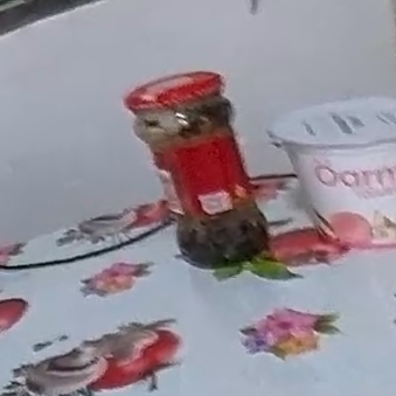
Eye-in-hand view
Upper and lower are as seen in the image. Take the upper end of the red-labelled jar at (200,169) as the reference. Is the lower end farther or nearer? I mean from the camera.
Farther

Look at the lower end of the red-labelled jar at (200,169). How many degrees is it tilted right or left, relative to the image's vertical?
19 degrees right

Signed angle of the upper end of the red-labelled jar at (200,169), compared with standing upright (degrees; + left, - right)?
0

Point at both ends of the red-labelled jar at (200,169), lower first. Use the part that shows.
(231,264) and (166,76)

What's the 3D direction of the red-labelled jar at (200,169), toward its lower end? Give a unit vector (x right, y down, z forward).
(0.27, 0.90, 0.34)

